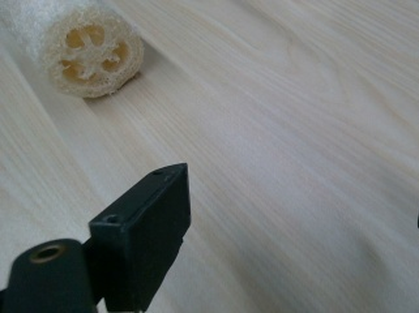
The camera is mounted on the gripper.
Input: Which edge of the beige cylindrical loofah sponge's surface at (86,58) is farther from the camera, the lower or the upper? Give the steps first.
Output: Normal (right, down, forward): (0.61, 0.62, -0.49)
Result: Lower
